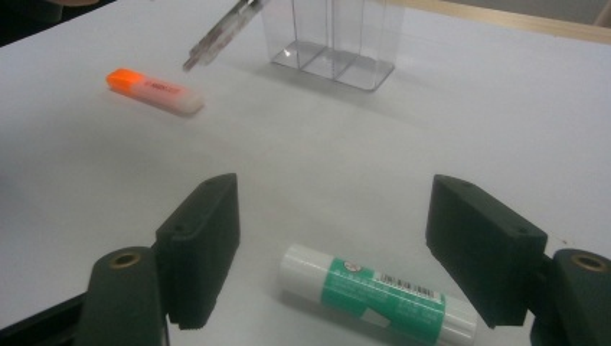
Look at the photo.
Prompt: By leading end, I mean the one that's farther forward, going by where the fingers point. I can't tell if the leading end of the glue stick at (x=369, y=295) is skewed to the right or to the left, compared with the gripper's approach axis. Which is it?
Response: Left.

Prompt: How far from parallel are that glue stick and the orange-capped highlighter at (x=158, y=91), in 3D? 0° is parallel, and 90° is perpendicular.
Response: 7 degrees.

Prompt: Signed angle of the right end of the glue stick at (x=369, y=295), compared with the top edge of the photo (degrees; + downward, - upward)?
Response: 18

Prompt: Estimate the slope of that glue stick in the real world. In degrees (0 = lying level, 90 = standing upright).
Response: 2 degrees.

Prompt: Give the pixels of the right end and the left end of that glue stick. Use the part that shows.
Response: (x=475, y=330) and (x=280, y=265)

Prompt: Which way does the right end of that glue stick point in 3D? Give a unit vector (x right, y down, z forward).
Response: x=0.93, y=0.22, z=-0.30

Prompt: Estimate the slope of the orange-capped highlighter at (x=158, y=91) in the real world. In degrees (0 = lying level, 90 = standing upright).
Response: 0 degrees.

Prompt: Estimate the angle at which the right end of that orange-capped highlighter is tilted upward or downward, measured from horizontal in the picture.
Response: 18 degrees down.

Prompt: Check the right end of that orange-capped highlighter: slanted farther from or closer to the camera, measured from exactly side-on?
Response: Closer.

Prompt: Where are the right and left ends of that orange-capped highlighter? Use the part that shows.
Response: (x=202, y=106) and (x=107, y=75)

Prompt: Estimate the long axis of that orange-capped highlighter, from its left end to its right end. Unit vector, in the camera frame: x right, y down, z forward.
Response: x=0.88, y=0.32, z=-0.35

